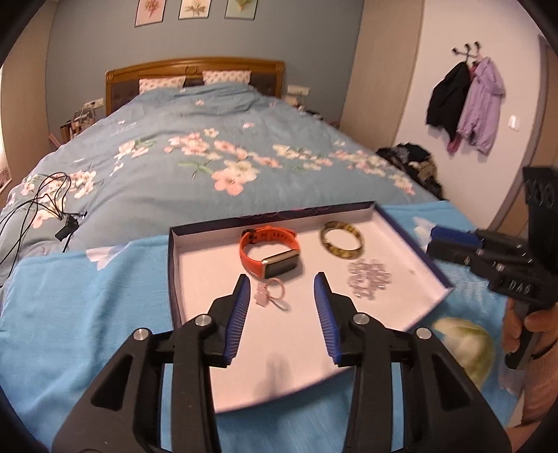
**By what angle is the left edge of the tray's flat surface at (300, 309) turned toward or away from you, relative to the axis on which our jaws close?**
Toward me by 8°

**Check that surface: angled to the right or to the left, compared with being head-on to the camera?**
To the right

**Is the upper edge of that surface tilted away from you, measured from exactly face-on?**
Yes

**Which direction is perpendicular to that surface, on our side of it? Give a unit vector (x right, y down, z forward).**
[0.14, -0.75, -0.65]

